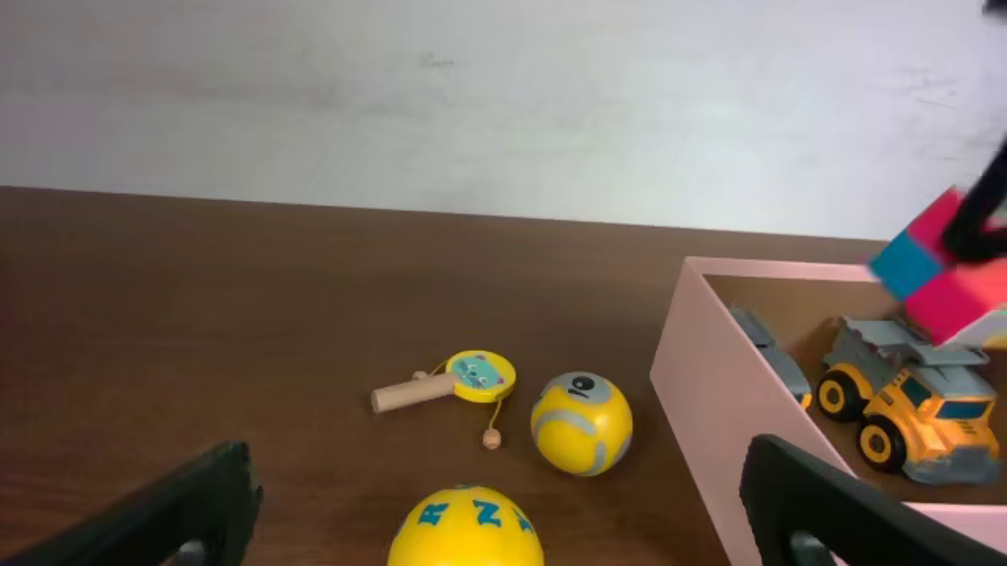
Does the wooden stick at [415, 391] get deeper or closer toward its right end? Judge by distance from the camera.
Deeper.
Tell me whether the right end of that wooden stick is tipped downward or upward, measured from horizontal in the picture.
Up.
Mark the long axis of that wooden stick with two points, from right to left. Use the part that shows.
[457, 380] and [372, 403]
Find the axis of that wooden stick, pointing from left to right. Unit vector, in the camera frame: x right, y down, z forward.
[0.84, -0.13, 0.53]
